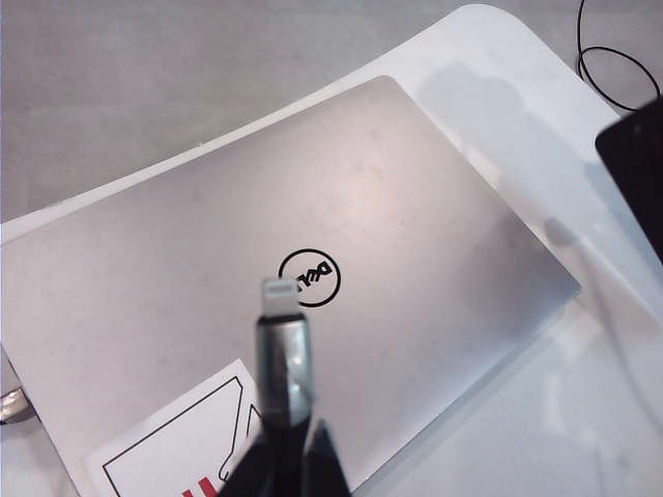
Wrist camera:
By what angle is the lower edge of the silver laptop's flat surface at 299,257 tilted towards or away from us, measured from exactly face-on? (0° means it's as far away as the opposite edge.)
towards us by 24 degrees
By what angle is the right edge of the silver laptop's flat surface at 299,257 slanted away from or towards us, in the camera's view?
away from us by 7 degrees
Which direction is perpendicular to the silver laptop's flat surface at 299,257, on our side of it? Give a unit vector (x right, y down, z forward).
[0.18, -0.42, -0.89]
